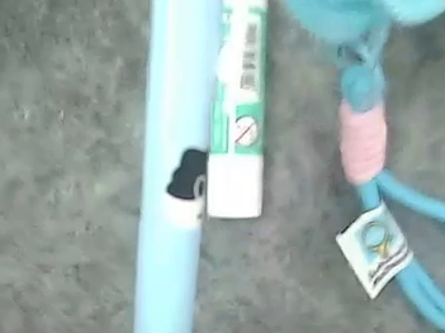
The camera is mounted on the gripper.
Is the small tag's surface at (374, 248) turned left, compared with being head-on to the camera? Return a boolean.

False

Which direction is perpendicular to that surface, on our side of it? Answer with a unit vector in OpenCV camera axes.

[0.16, 0.03, -0.99]

